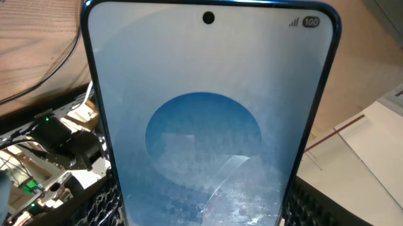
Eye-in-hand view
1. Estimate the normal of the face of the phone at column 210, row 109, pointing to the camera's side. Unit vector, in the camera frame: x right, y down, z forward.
x=-0.05, y=0.41, z=-0.91
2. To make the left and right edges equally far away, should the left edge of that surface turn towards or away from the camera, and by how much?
turn it towards the camera by 1 degree
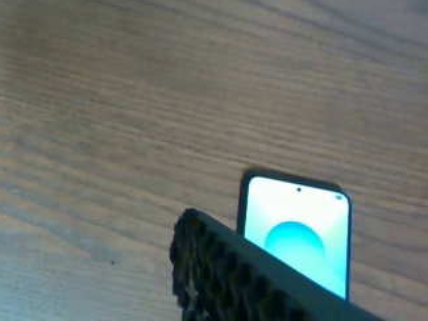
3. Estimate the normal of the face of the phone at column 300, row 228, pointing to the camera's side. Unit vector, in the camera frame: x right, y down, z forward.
x=0.42, y=-0.06, z=-0.91
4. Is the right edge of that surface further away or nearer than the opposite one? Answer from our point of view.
further away
